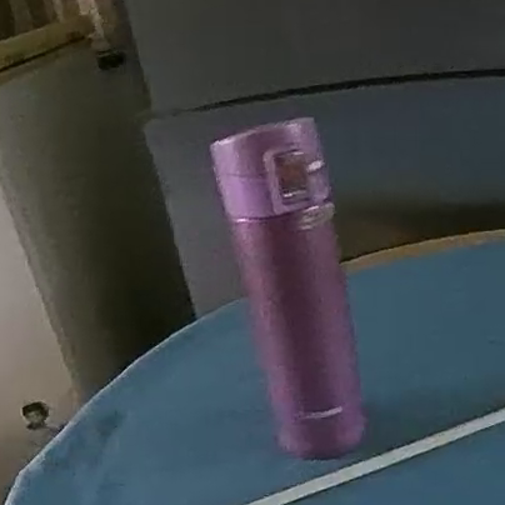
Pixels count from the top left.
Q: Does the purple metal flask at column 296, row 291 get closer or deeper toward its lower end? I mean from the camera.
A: Deeper.
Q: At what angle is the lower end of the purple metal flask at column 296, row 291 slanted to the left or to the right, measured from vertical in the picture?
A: To the right by 10 deg.
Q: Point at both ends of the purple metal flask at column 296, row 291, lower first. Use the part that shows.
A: column 325, row 460 and column 264, row 124
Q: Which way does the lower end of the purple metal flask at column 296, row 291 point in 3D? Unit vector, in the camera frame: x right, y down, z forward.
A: [0.19, 0.90, 0.38]
